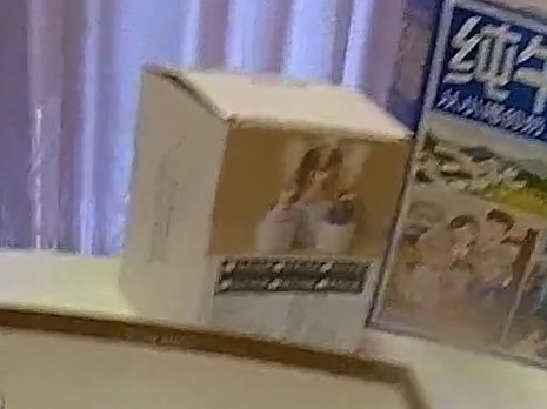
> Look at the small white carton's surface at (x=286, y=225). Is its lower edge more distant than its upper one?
yes
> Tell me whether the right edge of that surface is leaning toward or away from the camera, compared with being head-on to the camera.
away from the camera
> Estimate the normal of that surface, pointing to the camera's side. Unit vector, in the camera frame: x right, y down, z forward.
x=0.44, y=0.39, z=-0.81
